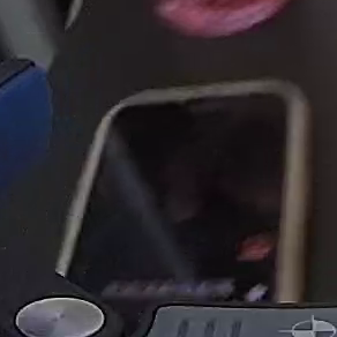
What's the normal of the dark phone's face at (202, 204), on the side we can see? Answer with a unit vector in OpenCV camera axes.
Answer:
x=-0.24, y=-0.66, z=-0.71
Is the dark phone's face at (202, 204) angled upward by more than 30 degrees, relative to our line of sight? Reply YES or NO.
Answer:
YES
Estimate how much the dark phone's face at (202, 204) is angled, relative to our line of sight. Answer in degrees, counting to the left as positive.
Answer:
16
